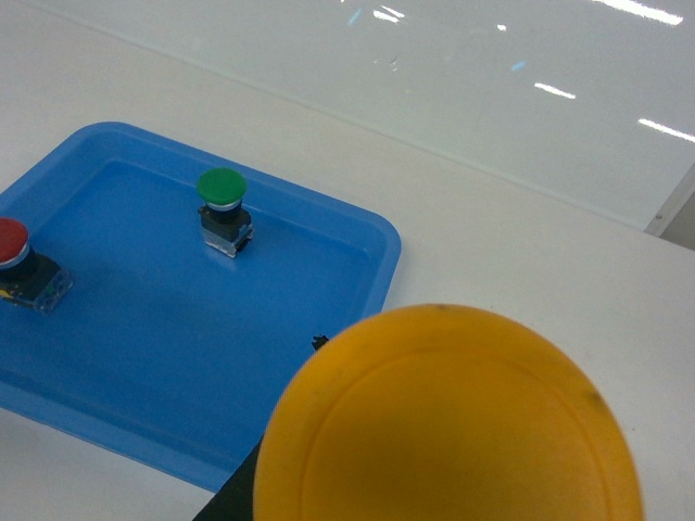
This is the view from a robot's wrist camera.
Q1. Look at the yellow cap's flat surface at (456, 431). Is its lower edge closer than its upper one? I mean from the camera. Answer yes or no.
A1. yes

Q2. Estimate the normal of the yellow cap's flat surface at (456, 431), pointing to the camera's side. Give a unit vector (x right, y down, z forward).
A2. x=-0.05, y=-0.51, z=-0.86

